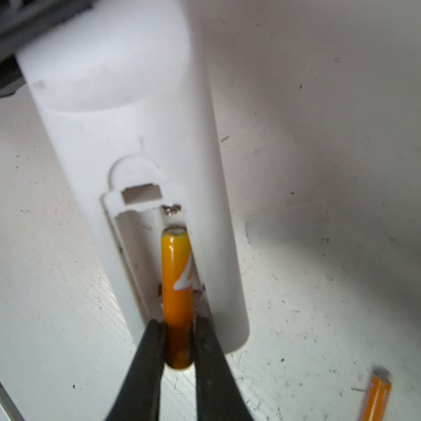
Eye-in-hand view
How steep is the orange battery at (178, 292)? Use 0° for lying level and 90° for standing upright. 16 degrees
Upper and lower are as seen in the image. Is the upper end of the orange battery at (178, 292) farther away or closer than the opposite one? closer
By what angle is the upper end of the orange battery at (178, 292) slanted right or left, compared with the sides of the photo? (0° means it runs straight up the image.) left by 1 degree
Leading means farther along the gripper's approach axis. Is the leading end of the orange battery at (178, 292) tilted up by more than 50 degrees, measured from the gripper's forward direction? yes
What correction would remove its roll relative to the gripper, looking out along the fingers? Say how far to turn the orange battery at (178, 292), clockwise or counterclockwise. turn it clockwise by 1 degree
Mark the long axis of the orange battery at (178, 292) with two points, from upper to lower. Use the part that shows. (177, 227) and (179, 368)
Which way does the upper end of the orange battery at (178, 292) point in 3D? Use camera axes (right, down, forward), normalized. x=0.00, y=-0.98, z=-0.20
